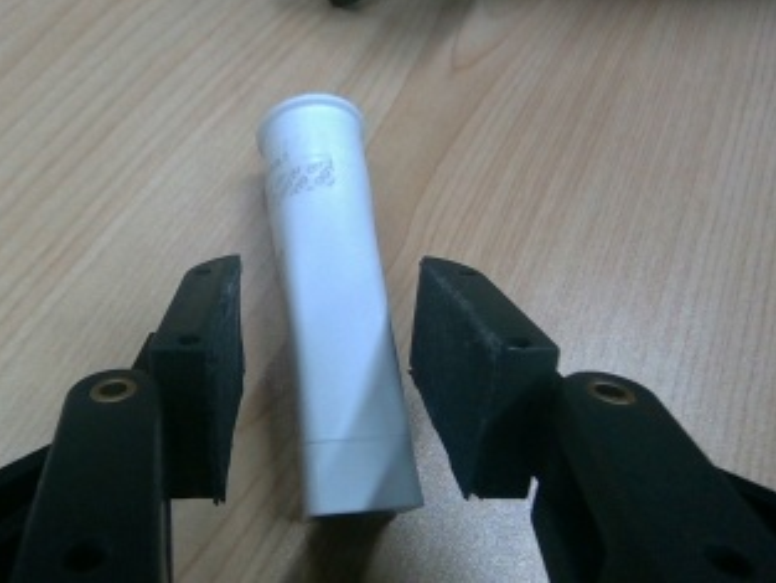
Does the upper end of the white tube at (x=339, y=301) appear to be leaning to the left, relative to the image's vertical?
yep
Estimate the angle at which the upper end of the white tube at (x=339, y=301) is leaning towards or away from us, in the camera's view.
away by 23°
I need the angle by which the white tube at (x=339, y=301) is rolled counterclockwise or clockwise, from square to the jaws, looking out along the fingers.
CCW by 8°
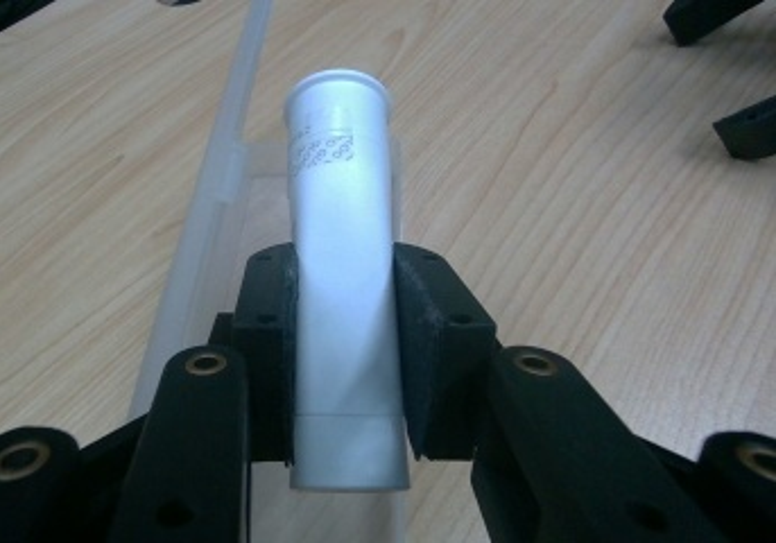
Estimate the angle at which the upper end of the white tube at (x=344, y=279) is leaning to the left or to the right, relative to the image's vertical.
left by 1°
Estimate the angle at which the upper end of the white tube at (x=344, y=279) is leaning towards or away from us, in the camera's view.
away by 23°
